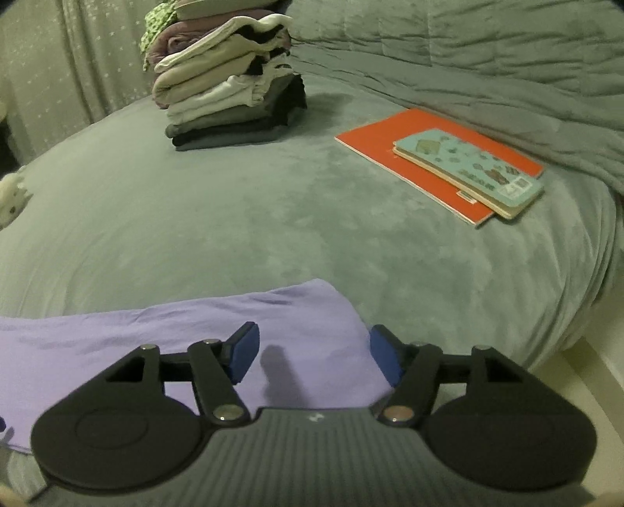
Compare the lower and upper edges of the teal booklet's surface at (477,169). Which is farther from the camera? The upper edge.
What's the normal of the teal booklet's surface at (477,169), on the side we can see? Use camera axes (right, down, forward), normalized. (-0.15, -0.69, -0.71)
